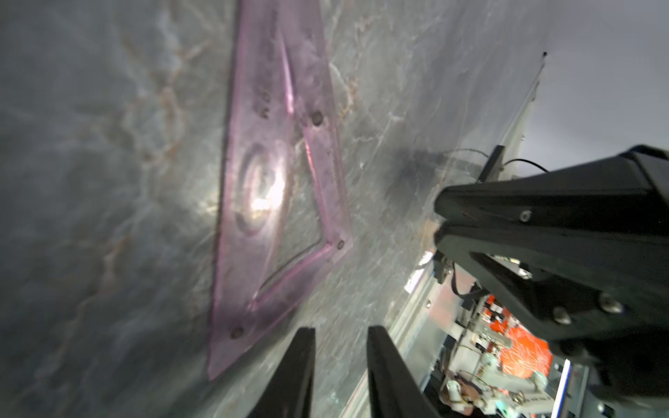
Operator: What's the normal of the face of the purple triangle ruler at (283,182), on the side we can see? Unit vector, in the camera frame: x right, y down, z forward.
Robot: [0.72, 0.34, -0.61]
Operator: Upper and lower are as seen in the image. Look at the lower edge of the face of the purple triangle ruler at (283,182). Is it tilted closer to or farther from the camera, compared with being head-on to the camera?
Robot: farther
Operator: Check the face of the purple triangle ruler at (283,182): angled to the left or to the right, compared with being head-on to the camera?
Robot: right
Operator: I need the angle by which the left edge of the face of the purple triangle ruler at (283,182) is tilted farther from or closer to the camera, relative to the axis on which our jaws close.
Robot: 46 degrees closer
